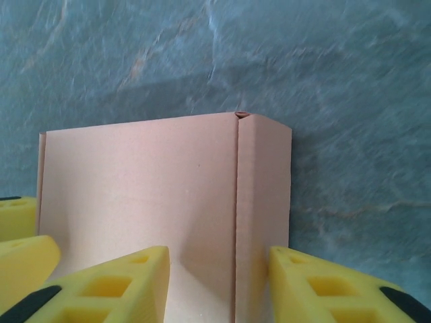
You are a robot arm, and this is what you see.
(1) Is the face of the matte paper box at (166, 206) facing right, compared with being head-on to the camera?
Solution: nope
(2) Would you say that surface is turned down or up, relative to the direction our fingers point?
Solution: up
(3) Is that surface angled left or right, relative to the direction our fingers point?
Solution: left
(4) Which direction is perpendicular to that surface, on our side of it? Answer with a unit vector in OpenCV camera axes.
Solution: (-0.54, -0.04, -0.84)
